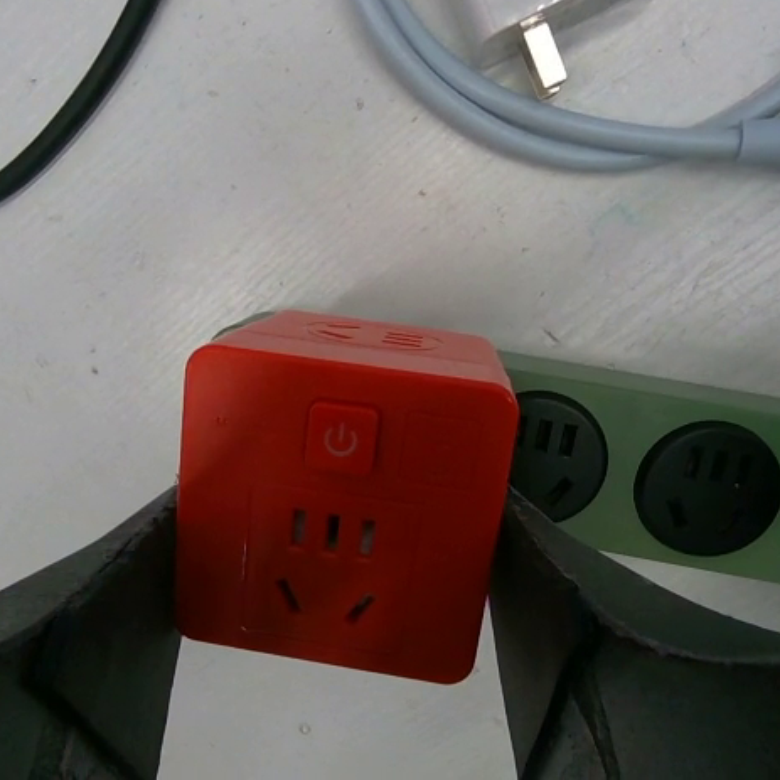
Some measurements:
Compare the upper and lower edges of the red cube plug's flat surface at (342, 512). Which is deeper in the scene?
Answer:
lower
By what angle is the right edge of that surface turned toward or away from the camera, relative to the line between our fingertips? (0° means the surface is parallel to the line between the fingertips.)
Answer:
toward by 5°
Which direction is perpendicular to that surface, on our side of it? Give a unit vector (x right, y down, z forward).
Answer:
x=-0.05, y=0.19, z=-0.98
